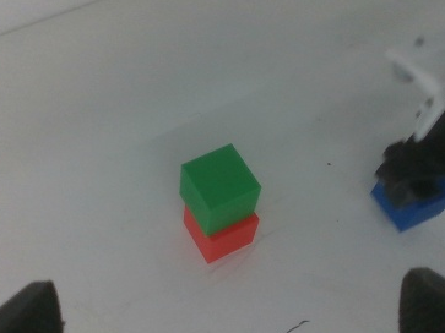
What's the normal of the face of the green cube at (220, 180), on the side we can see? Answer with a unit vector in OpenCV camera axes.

(0.09, -0.48, -0.88)

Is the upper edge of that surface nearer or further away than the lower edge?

further away

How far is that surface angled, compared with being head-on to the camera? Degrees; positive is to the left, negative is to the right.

-5

